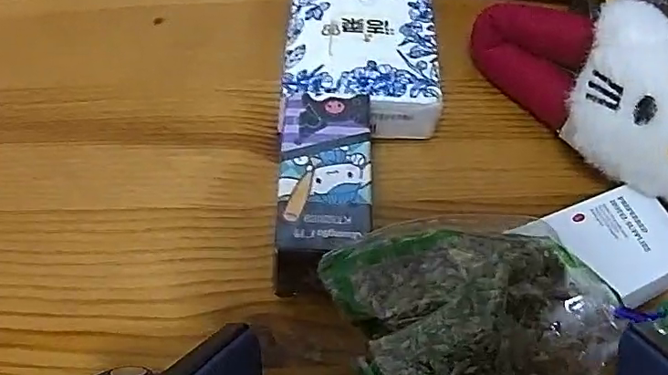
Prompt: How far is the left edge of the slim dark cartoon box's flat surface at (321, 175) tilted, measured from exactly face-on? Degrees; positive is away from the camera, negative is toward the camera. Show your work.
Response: Normal (right, down, forward): (0.03, -0.56, -0.83)
Result: -1

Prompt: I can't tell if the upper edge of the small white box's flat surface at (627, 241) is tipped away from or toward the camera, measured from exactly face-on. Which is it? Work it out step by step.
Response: Normal (right, down, forward): (-0.01, -0.49, -0.87)
Result: away

